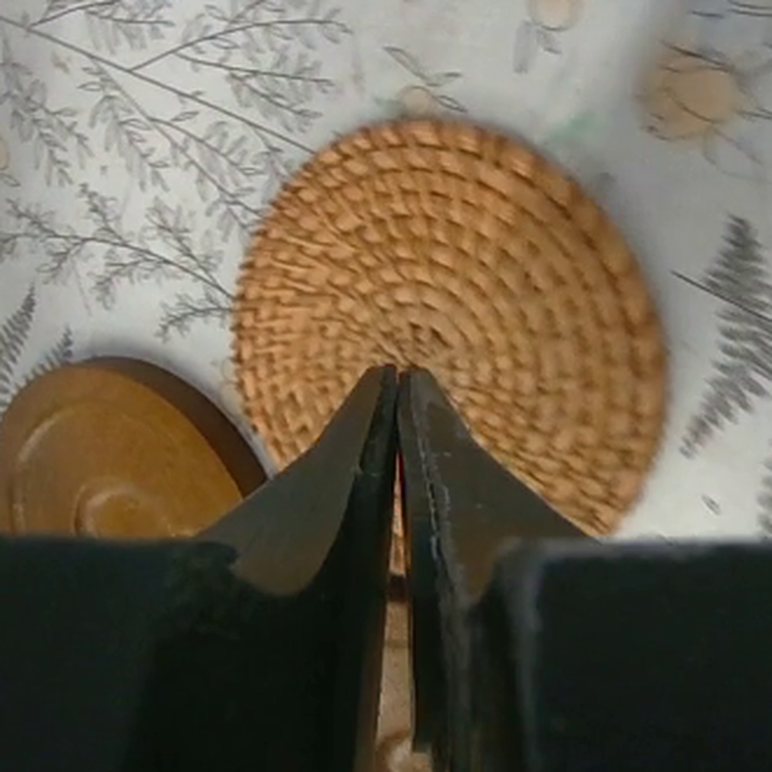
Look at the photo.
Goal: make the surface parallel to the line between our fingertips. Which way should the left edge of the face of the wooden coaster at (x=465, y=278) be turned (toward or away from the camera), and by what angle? Turn it 28° toward the camera.
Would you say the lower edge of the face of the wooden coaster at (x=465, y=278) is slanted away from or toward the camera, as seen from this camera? Away from the camera.
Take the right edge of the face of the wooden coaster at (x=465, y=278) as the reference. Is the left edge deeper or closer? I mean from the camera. Deeper.
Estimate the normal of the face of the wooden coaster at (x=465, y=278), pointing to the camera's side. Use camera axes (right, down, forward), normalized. (-0.50, 0.25, -0.83)
